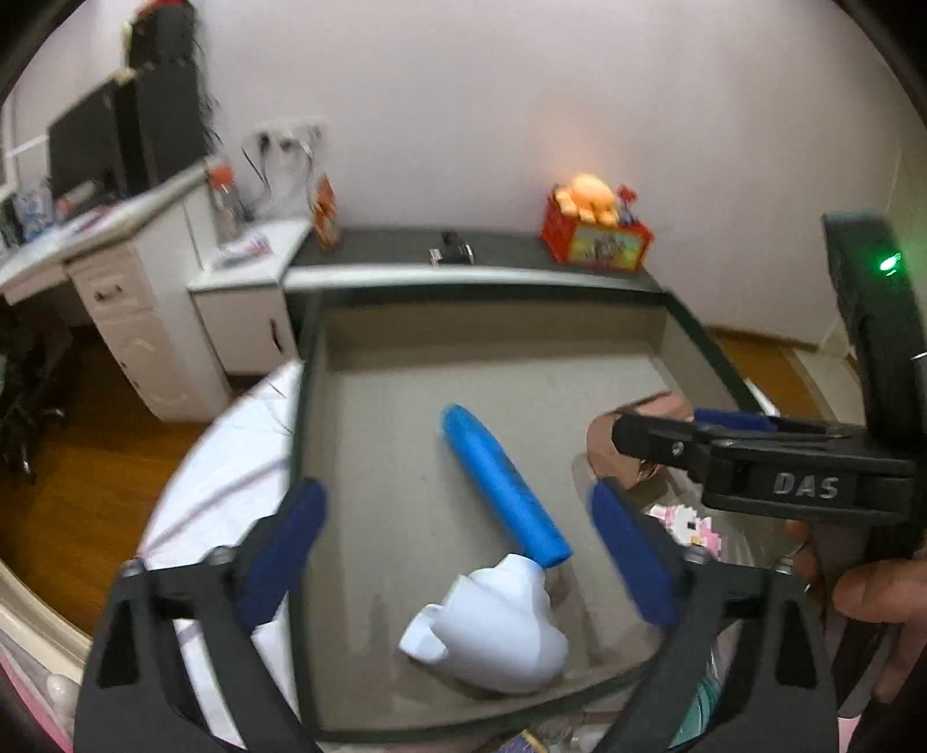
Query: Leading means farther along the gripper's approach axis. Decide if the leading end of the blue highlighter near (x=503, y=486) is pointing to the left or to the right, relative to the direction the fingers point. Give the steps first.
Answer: Ends: upper (x=449, y=406); lower (x=557, y=566)
Axis, lower to upper (right, down, forward): [-0.45, -0.60, 0.66]
Fingers: [-0.04, -0.25, 0.97]
Result: left
